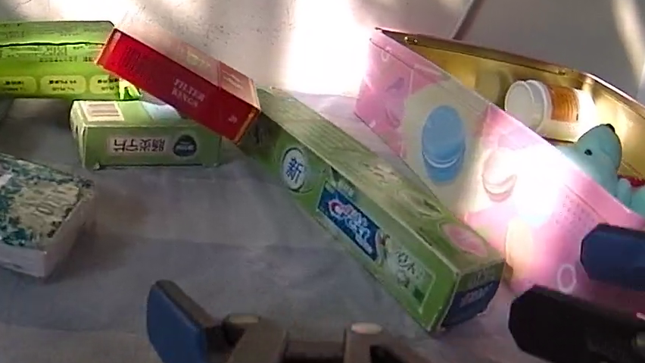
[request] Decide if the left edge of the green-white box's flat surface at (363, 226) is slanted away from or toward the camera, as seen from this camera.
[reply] Away from the camera
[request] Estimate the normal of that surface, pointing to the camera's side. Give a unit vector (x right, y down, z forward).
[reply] x=-0.76, y=0.04, z=-0.65
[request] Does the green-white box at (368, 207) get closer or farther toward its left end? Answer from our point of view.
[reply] Farther
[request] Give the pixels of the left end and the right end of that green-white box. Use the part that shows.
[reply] (249, 106) and (479, 316)
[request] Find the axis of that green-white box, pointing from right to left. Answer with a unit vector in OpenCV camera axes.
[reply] x=-0.57, y=-0.49, z=0.66
